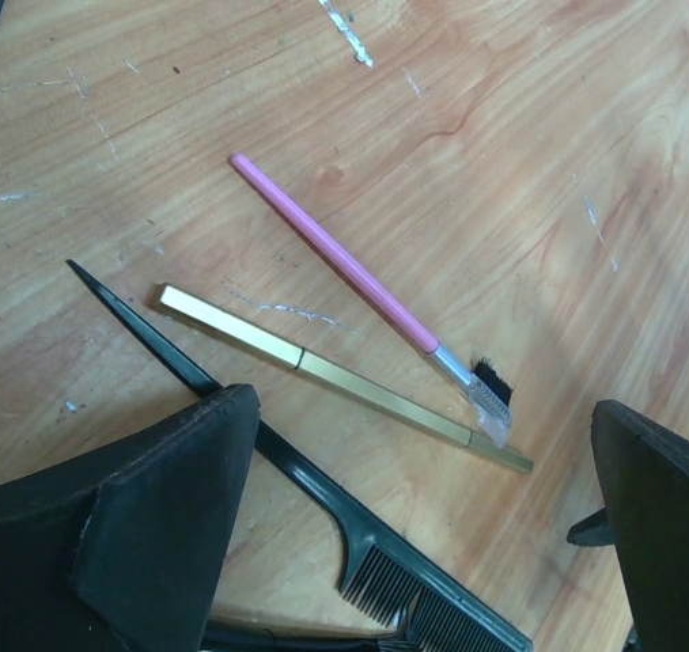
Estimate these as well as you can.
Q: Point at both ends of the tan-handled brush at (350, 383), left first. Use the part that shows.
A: (161, 292) and (531, 470)
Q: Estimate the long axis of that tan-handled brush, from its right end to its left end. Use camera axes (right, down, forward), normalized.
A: [-0.75, -0.42, -0.51]
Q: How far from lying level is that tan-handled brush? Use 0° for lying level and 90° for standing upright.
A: 0°
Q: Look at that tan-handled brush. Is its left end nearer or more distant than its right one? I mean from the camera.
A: nearer
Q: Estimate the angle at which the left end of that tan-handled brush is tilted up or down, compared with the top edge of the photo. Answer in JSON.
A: {"direction": "up", "degrees": 26}
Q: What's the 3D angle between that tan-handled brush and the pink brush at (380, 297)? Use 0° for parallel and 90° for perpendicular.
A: 12°
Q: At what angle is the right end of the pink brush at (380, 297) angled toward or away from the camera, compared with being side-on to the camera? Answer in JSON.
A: {"direction": "away", "degrees": 30}
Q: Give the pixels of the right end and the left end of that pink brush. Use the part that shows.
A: (516, 431) and (235, 154)
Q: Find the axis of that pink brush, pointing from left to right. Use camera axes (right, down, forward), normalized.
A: [0.67, 0.60, 0.44]
